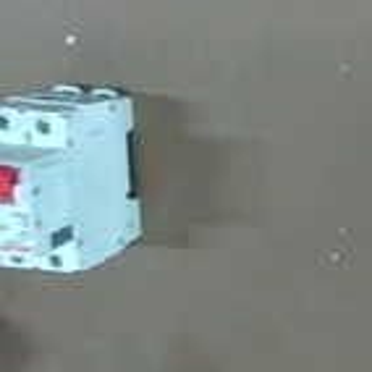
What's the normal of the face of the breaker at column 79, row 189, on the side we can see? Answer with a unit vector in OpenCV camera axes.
[0.83, 0.13, -0.54]
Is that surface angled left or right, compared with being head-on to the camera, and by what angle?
right by 53°
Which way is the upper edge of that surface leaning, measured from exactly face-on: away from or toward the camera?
toward
